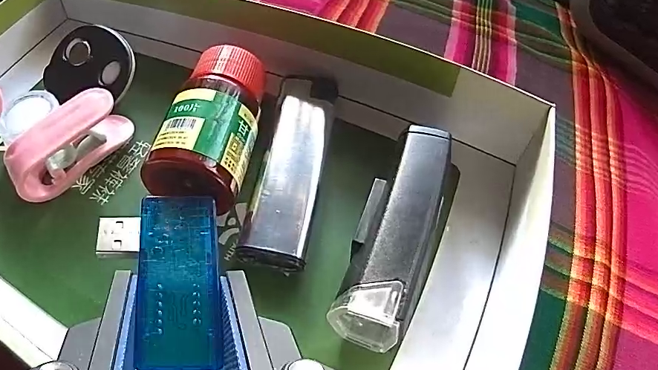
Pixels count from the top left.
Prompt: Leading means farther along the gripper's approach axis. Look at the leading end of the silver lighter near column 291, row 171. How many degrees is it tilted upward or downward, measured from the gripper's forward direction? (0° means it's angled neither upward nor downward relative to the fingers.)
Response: 43 degrees upward

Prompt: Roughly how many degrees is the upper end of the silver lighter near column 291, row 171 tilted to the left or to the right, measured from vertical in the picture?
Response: 16 degrees to the right

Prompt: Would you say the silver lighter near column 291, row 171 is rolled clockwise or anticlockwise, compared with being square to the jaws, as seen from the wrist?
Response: Clockwise

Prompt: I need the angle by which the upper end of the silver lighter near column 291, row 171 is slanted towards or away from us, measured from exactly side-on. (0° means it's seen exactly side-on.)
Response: 37 degrees away from us

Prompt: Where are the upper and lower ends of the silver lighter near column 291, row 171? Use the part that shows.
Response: column 316, row 75 and column 263, row 266

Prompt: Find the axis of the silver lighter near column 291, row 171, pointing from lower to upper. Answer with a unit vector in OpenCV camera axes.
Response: [0.18, -0.81, 0.56]

